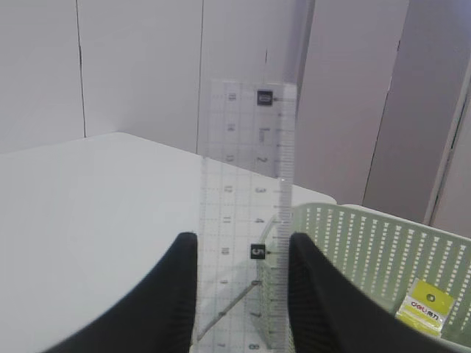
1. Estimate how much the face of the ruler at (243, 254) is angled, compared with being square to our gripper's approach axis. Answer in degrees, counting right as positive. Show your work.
Normal (right, down, forward): x=-0.04, y=0.01, z=-1.00
Fingers: x=0.01, y=-0.39, z=0.92
Result: -2
